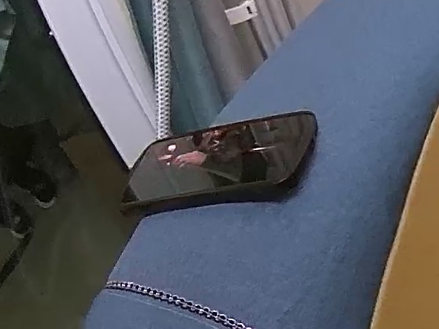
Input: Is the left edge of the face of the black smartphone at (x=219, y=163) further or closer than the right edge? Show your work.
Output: Normal (right, down, forward): x=-0.41, y=-0.74, z=-0.54
Result: Further.
